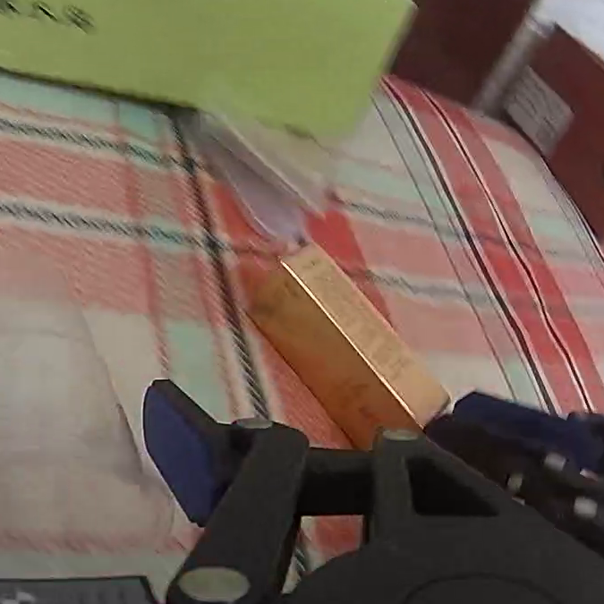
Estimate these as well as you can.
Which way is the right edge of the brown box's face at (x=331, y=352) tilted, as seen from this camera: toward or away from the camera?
Toward the camera
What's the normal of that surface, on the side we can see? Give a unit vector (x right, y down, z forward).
[-0.53, 0.26, -0.81]
